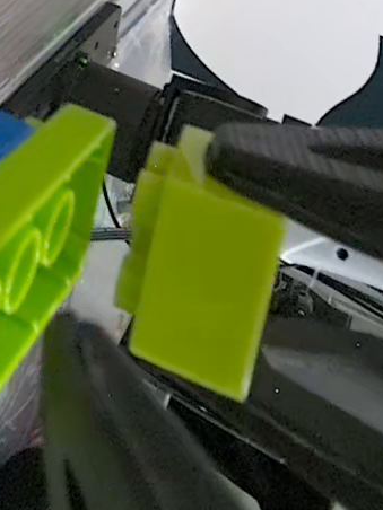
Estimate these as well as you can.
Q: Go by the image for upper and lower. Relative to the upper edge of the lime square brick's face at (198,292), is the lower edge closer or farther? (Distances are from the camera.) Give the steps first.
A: Normal (right, down, forward): x=-0.05, y=0.43, z=-0.90
Result: Farther.
